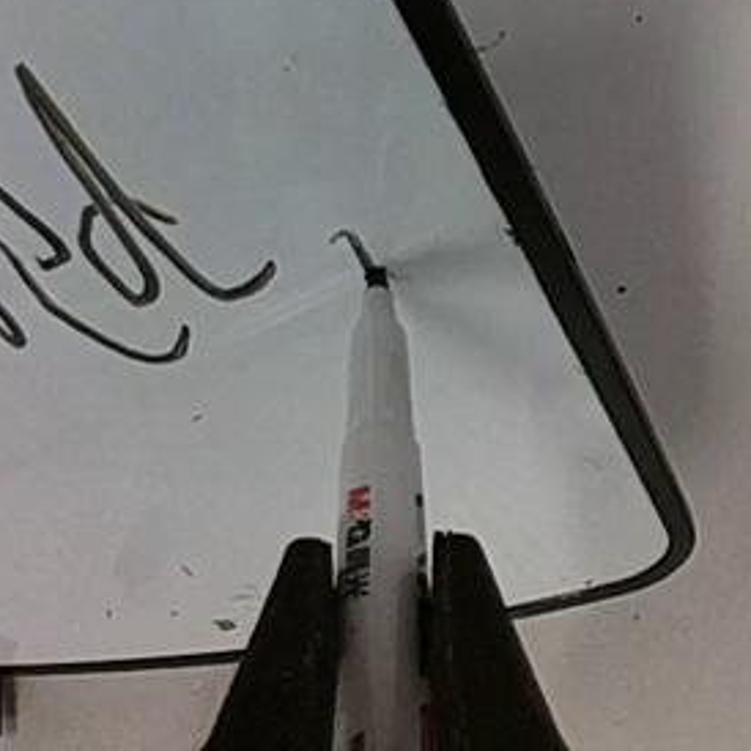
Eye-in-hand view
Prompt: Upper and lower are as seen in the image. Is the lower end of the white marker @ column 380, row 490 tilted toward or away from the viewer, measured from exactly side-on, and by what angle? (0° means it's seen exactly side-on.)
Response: 50 degrees toward.

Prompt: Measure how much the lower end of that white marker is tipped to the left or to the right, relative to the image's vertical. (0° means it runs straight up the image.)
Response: 1 degree right.

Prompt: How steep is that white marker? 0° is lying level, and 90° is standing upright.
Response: 31 degrees.

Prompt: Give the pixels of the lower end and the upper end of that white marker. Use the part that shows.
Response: column 385, row 750 and column 376, row 231

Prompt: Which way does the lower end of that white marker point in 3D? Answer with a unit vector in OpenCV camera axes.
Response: (0.01, 0.60, -0.80)

